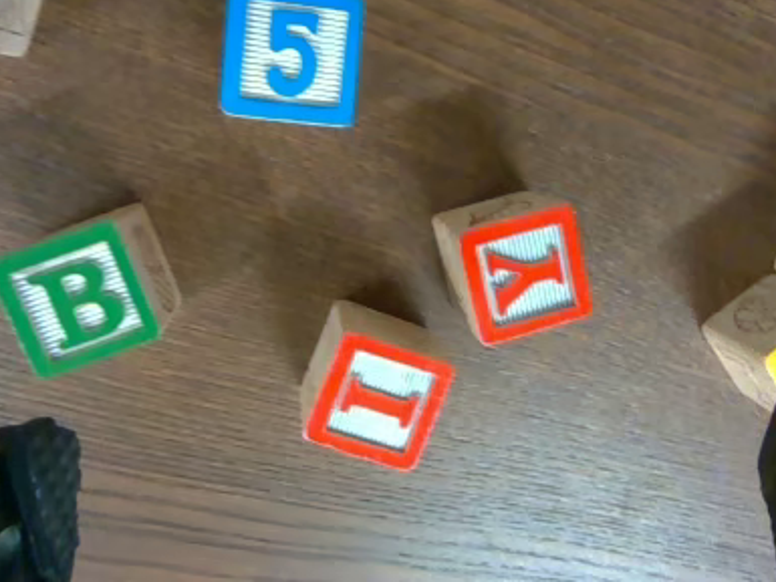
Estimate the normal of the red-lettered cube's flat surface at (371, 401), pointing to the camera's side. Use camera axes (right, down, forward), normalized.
(0.12, 0.25, -0.96)
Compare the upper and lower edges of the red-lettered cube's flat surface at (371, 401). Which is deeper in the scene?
Lower
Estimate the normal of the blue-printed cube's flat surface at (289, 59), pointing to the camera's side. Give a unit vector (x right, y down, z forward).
(0.11, 0.25, -0.96)
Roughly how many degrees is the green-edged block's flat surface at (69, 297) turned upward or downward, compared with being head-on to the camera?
15 deg down
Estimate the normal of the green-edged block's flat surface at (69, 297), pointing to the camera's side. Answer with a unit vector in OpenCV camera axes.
(0.12, 0.24, -0.96)
